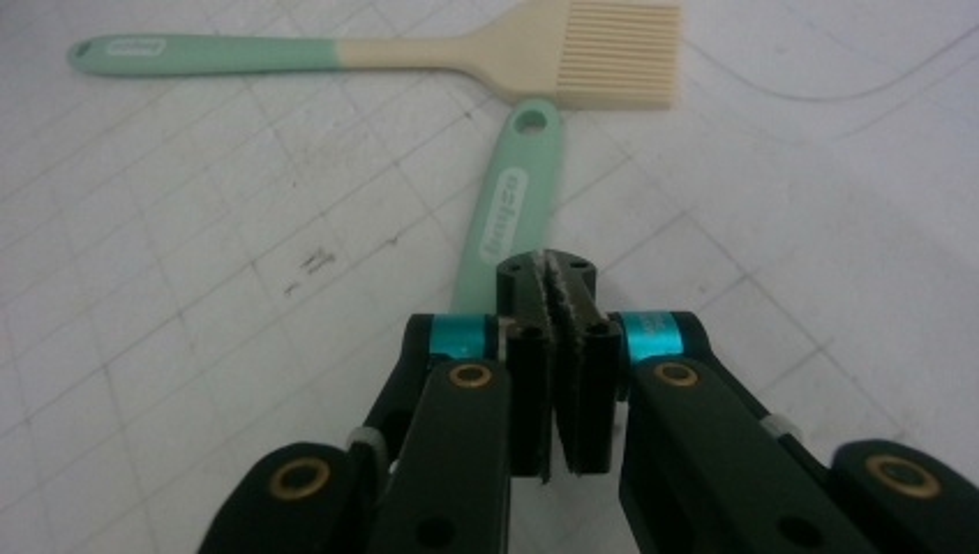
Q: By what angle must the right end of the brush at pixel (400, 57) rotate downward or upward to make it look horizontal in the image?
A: turn it upward by 1°
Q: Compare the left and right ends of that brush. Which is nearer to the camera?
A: the right end
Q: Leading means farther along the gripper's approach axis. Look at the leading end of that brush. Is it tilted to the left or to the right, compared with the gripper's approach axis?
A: to the left
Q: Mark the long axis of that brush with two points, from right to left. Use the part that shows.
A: (678, 63) and (67, 51)
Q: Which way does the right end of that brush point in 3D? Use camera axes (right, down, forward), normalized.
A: (0.96, 0.14, -0.26)
